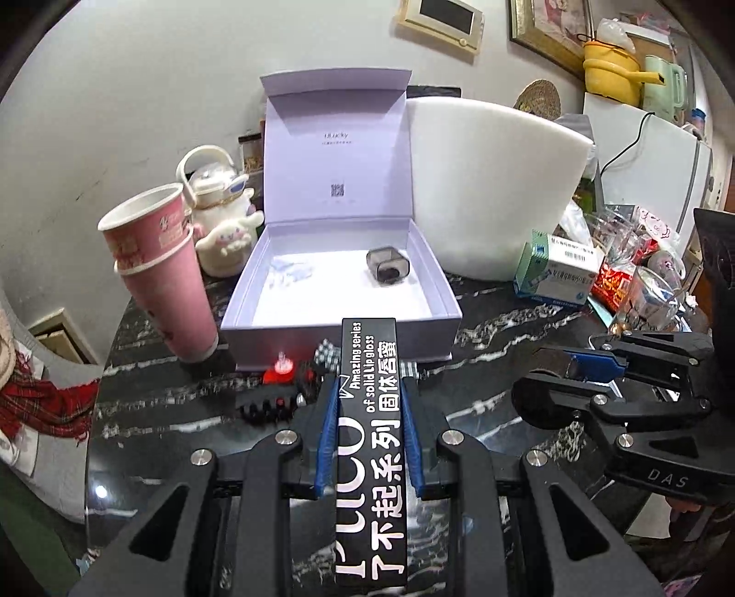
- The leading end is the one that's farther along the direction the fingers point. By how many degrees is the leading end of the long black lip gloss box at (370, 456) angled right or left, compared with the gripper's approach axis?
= 3 deg left
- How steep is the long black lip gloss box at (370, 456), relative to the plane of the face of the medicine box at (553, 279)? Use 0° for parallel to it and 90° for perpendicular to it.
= 71 deg
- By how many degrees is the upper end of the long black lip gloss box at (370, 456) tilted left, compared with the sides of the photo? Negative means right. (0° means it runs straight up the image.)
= 3
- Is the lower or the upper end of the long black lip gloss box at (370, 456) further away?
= the upper end
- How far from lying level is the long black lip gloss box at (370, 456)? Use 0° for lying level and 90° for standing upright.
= 10 deg
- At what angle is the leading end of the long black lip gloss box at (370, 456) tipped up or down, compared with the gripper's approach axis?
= 36 deg up
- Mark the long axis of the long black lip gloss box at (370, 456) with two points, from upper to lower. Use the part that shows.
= (364, 317) and (377, 591)
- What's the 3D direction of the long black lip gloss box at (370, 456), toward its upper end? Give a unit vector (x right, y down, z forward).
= [-0.04, -0.75, 0.66]
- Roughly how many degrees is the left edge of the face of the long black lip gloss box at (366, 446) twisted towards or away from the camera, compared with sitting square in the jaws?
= 1 deg away from the camera
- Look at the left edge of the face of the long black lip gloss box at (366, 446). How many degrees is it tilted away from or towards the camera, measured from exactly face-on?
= 1 deg away from the camera
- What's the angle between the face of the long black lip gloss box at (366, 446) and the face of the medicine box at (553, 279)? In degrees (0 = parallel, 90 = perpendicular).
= 80 deg
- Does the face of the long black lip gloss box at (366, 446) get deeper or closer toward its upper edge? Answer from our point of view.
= deeper
